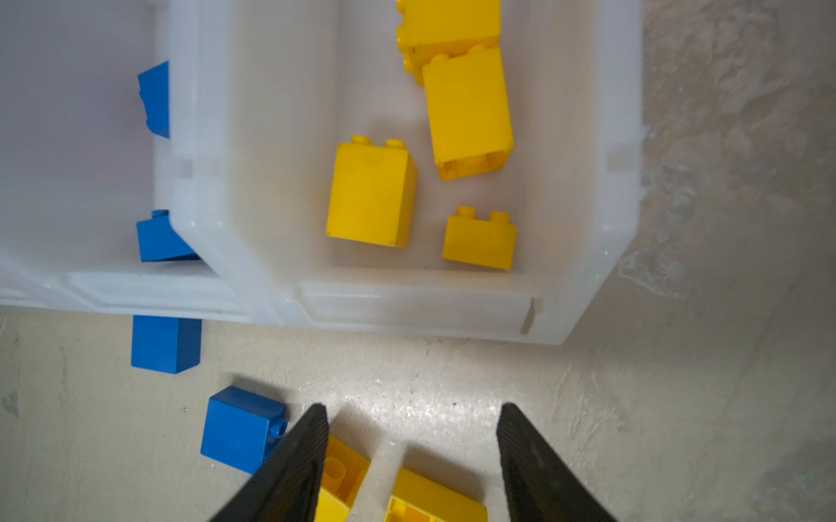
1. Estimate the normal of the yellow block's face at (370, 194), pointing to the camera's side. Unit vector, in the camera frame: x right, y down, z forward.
(-0.13, 0.02, -0.99)
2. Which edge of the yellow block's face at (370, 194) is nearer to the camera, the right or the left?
The right edge
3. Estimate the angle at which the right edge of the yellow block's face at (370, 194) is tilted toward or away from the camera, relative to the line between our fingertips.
9° toward the camera
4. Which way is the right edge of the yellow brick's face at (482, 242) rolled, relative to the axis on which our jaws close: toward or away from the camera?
Toward the camera
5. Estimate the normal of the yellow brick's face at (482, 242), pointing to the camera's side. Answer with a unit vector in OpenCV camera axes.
(-0.15, 0.02, -0.99)
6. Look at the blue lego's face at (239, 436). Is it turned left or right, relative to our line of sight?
Left
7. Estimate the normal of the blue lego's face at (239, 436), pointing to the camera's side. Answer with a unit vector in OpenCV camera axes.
(-0.17, 0.03, -0.99)
